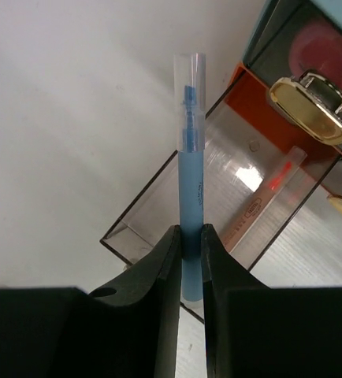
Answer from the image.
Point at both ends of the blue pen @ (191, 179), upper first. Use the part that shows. (190, 53) and (192, 302)
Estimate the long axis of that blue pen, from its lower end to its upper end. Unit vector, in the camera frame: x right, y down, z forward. [-0.02, -0.97, -0.24]
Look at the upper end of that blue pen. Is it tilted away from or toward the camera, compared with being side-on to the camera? toward
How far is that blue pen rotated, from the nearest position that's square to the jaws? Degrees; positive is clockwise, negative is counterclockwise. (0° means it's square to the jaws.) 1
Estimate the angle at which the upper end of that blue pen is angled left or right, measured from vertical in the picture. 0 degrees
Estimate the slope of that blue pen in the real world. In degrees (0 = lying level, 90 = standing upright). 14 degrees
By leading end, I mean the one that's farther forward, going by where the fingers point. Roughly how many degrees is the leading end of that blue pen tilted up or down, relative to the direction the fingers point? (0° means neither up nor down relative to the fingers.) up by 54 degrees
